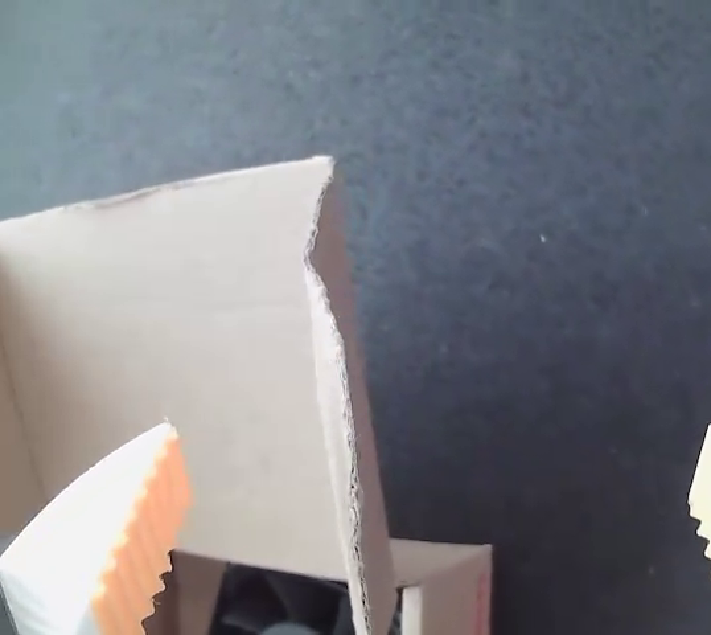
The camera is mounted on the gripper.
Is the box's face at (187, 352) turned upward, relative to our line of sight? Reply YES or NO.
NO
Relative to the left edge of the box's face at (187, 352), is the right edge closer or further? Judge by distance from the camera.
closer
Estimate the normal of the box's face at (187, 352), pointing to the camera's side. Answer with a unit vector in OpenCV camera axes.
x=-0.41, y=0.13, z=-0.90
